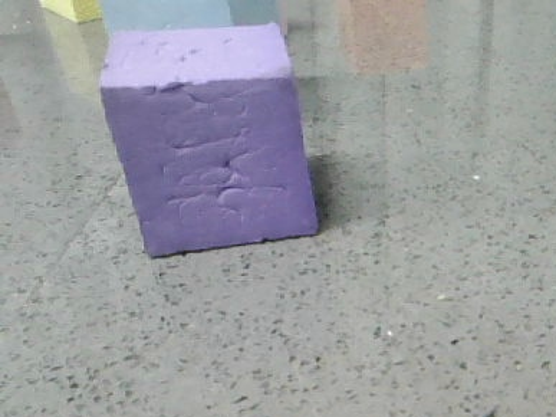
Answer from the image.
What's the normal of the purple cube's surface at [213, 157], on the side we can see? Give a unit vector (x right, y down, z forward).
x=0.08, y=0.43, z=-0.90
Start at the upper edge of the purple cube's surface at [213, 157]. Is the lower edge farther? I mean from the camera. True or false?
true
